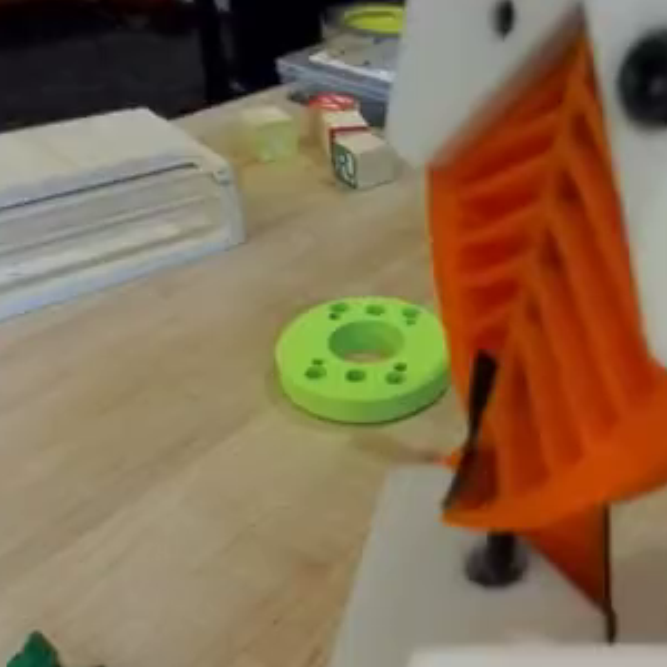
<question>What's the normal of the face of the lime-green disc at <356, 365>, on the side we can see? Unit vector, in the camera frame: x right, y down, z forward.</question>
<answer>x=-0.08, y=-0.80, z=-0.59</answer>
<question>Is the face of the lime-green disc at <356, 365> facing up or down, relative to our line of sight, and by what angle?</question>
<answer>51 deg up</answer>
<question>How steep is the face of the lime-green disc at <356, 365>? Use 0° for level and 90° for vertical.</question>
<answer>1 deg</answer>
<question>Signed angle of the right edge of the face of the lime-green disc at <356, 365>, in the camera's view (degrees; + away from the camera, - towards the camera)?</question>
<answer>-7</answer>
